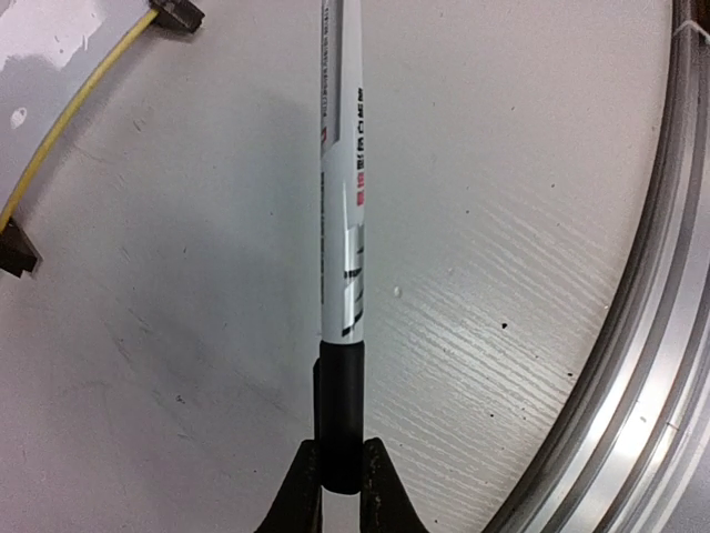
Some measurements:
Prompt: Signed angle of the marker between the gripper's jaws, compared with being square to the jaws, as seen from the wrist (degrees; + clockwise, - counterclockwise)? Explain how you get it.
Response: Ends: upper (340,0); lower (344,493)
Axis, lower to upper (right, down, forward): x=-0.01, y=-1.00, z=-0.03
Fingers: x=-0.02, y=-0.45, z=0.90
Result: 0

